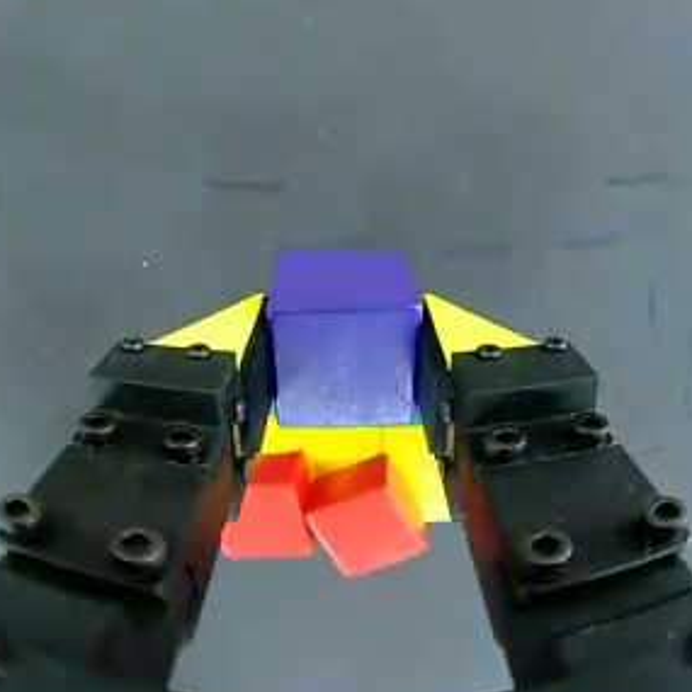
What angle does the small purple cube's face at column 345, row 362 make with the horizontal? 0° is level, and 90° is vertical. 20 deg
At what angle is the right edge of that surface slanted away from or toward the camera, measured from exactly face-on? 0 deg
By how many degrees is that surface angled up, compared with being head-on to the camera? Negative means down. -35
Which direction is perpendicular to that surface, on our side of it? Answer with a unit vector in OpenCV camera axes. (0.01, 0.55, -0.83)
